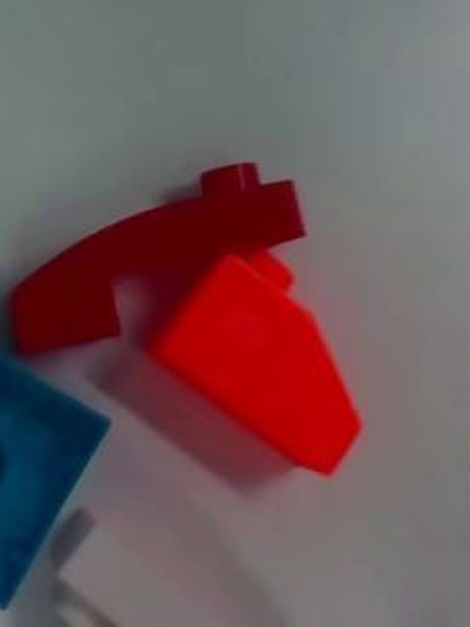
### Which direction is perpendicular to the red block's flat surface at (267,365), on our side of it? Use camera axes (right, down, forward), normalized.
x=0.24, y=0.02, z=-0.97

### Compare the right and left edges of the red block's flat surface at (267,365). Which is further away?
Right

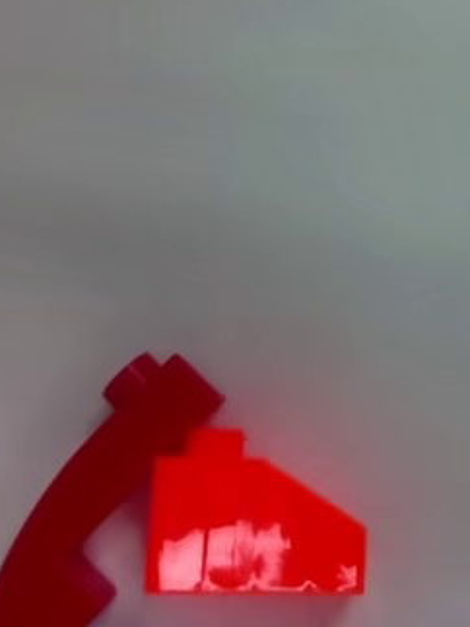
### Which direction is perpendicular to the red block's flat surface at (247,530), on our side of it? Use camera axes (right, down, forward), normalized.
x=-0.03, y=-0.10, z=-0.99

